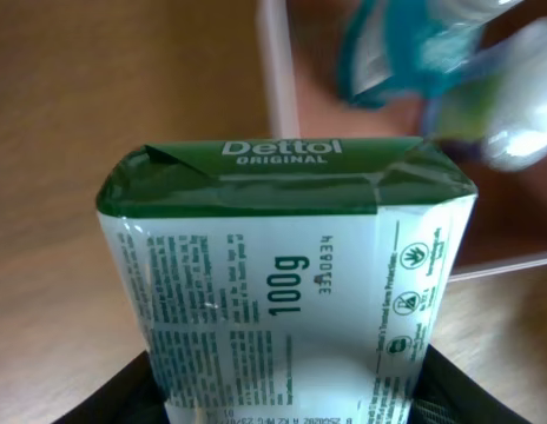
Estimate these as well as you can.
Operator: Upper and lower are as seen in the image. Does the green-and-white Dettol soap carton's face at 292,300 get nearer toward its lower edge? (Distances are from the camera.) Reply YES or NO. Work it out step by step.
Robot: Normal (right, down, forward): x=-0.03, y=0.51, z=-0.86
Result: NO
